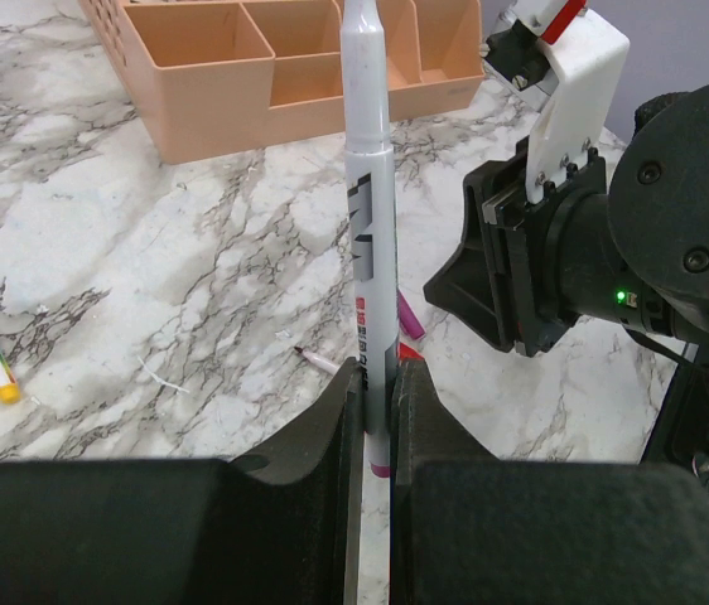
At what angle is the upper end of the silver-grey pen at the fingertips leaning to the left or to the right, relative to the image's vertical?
Left by 3°.
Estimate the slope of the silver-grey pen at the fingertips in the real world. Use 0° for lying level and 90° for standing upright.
55°.
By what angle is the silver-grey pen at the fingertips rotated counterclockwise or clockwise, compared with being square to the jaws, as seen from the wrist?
0°.
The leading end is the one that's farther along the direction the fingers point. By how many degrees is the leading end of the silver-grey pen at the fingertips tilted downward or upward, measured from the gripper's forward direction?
Up by 71°.
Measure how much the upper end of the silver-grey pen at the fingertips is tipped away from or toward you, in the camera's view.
Toward by 30°.
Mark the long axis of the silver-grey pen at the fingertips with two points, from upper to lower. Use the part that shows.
[362, 0] and [383, 476]
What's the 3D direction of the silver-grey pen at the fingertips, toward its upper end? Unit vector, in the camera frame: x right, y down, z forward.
[-0.06, -0.87, -0.50]
